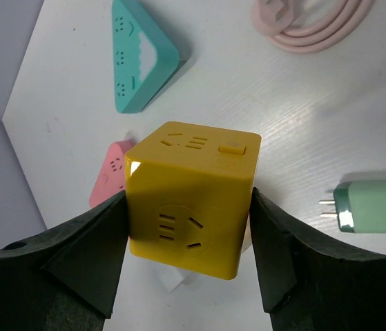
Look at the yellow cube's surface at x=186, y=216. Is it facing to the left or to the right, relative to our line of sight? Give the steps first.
Normal (right, down, forward): (-0.26, 0.41, -0.87)
Result: Left.
